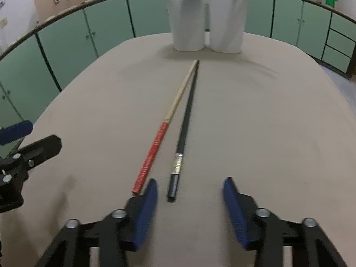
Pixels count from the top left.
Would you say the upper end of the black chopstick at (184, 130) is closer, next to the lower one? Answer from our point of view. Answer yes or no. no
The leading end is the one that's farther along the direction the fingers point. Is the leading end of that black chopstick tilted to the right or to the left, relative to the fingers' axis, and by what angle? 9° to the right
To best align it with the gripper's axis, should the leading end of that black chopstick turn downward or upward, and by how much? turn it 36° downward
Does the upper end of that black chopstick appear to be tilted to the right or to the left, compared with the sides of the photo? to the right
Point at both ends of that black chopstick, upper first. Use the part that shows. (198, 60) and (170, 201)
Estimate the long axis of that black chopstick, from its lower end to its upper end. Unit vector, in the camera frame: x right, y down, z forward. (0.17, -0.75, 0.64)
